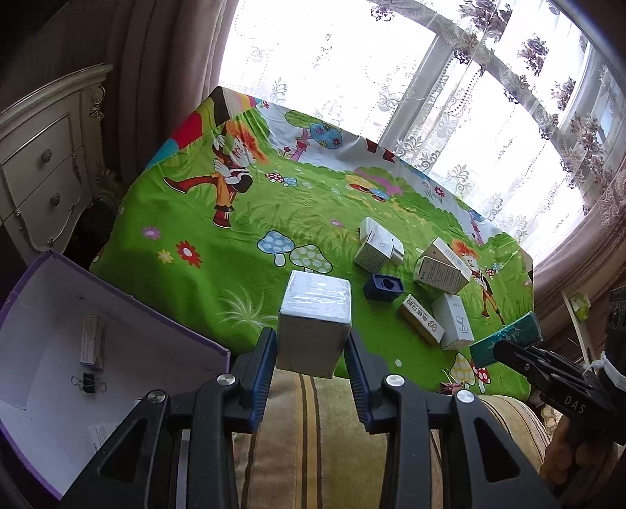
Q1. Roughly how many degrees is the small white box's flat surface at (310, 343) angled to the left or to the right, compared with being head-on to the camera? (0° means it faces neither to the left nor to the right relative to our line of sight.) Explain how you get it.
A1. Normal (right, down, forward): (-0.07, 0.42, -0.91)
Result: Left by 6 degrees

